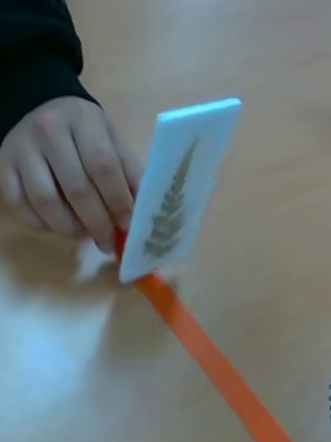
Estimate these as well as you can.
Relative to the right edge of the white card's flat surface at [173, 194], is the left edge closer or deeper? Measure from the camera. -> Closer.
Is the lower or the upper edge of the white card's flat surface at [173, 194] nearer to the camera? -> The upper edge.
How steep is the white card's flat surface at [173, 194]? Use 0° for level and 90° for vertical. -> 83°.
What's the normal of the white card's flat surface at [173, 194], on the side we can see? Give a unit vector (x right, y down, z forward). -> x=0.57, y=0.61, z=-0.55
